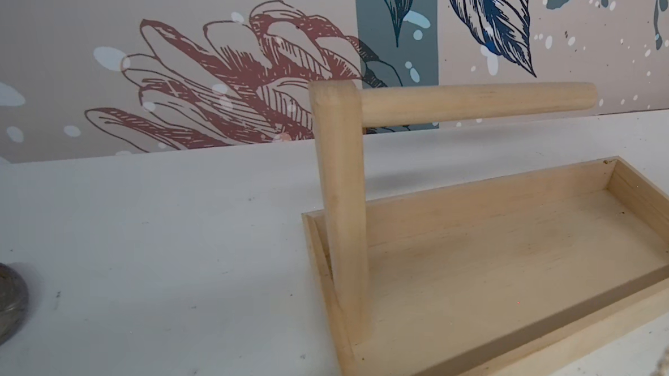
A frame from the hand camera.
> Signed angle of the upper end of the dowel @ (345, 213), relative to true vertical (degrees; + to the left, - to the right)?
-1
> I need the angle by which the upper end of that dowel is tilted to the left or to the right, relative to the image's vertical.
left by 5 deg
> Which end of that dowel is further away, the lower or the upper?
lower
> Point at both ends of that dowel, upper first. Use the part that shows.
(334, 80) and (356, 343)
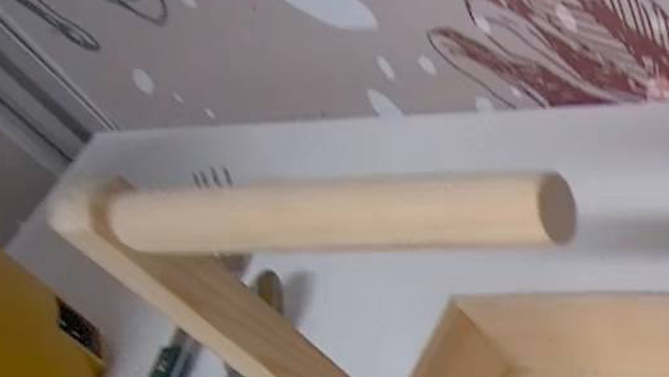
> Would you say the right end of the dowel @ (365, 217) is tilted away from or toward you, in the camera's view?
toward
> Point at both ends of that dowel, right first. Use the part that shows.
(575, 209) and (107, 227)
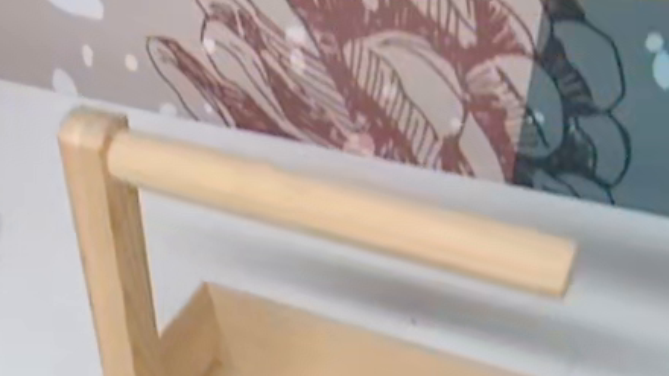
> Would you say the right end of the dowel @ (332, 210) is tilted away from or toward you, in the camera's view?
toward
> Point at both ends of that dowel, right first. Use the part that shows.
(569, 276) and (107, 148)
